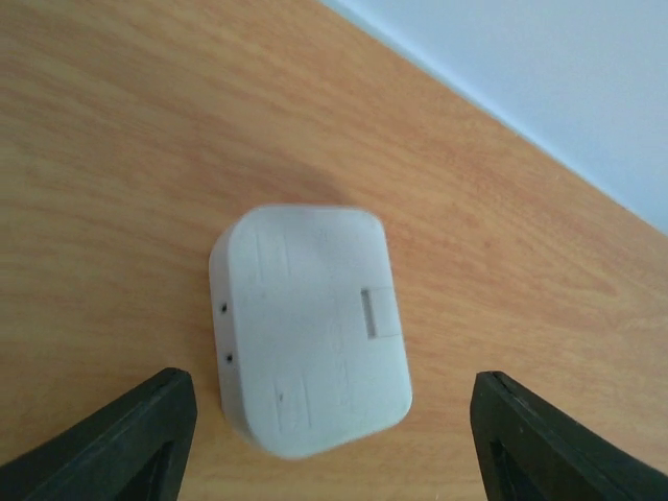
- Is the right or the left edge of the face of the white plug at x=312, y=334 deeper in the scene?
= the right edge
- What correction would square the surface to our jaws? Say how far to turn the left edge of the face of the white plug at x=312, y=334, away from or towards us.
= turn it away from us by 34°
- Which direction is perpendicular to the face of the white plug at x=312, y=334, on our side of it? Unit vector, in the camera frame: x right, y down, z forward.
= (0.56, -0.22, -0.80)
